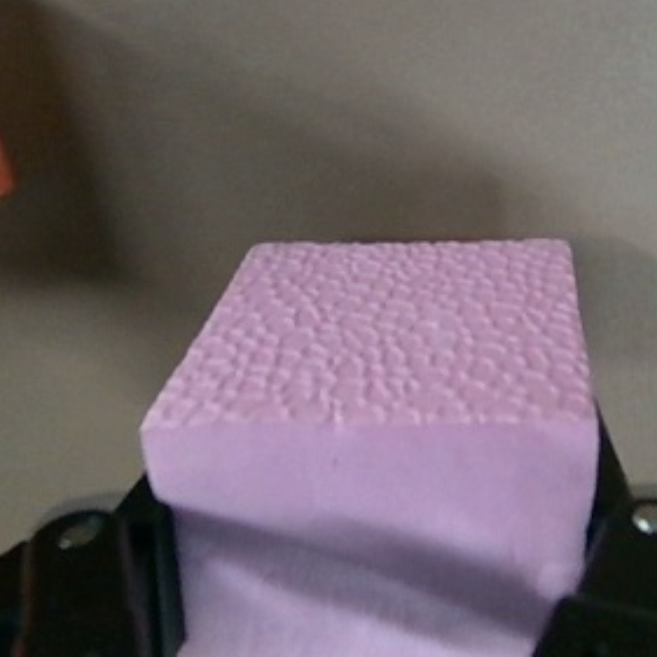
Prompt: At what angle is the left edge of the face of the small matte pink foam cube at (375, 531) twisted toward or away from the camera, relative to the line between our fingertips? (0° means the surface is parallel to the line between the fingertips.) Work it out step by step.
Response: Normal (right, down, forward): x=-0.17, y=0.46, z=-0.87
Line between the fingertips: x=0.99, y=0.00, z=-0.13
Result: 3 degrees away.

